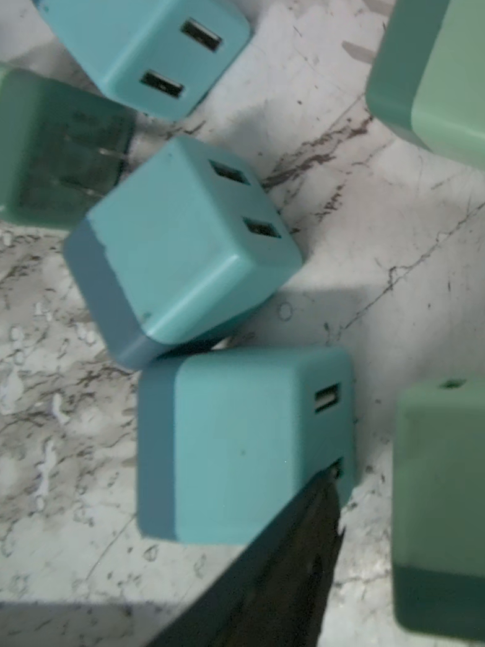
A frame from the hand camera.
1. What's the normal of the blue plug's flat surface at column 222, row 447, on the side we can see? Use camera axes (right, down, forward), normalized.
(-0.63, 0.04, -0.78)
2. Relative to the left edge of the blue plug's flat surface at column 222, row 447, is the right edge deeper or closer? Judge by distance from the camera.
closer
